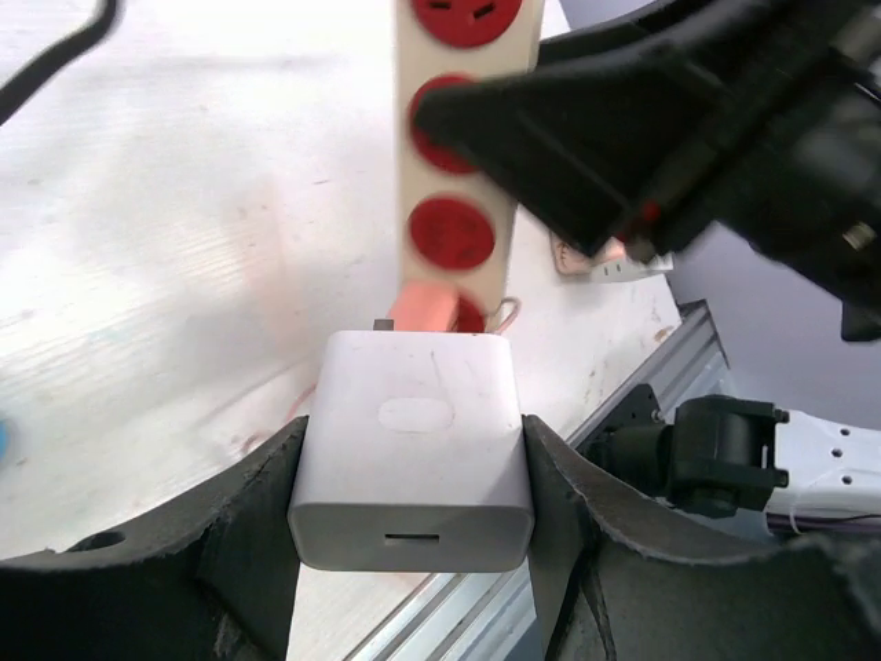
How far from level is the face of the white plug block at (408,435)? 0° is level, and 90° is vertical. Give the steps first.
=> Normal (right, down, forward): [0.05, -0.68, -0.73]
Up: [0.62, -0.18, -0.77]
Result: 45 degrees
